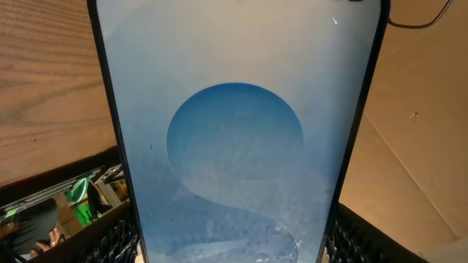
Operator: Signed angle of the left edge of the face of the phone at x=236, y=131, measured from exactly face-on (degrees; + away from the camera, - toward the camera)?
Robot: -2
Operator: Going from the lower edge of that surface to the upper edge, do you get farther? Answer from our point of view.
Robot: No.
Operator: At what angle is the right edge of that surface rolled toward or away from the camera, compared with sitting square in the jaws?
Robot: 2° away.
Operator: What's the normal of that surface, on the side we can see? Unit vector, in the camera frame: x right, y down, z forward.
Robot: (0.03, 0.38, -0.92)
